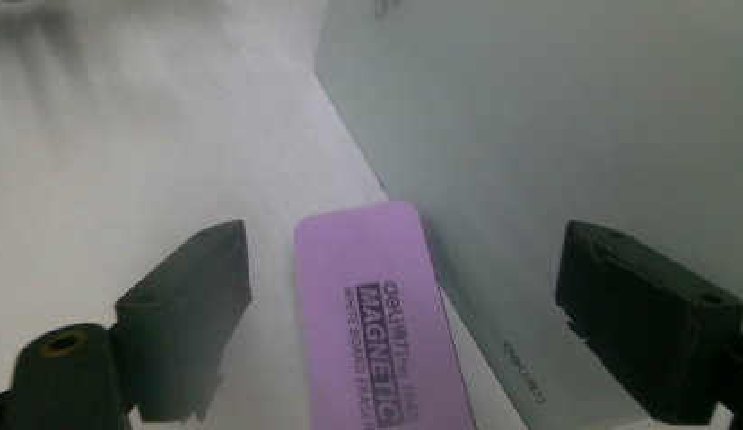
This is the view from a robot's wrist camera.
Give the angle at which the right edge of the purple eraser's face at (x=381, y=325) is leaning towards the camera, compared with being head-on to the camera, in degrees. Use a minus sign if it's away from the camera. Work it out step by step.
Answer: Normal (right, down, forward): [-0.05, -0.46, -0.89]
Result: 1
